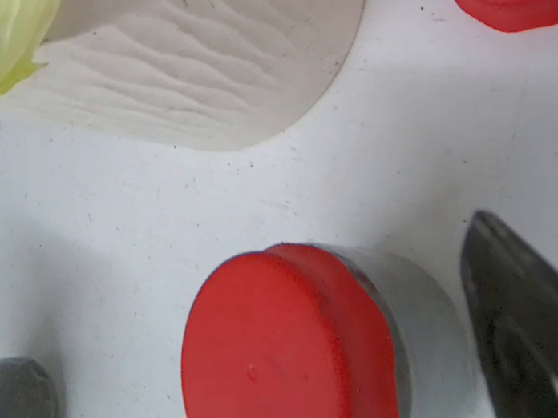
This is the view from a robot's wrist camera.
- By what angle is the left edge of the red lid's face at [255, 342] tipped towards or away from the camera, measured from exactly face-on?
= Away by 32°.
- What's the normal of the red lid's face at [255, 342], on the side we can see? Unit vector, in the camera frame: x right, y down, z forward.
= x=-0.50, y=-0.06, z=-0.87
